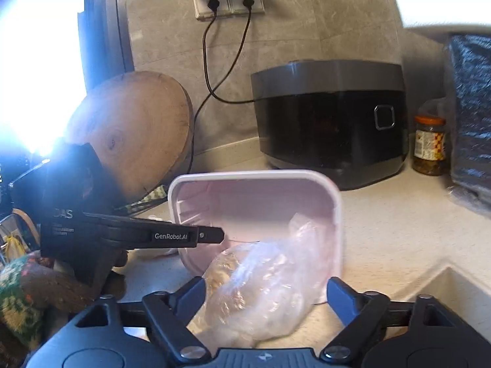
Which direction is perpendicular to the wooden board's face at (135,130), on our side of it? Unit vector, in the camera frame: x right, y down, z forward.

(0.02, 0.00, -1.00)

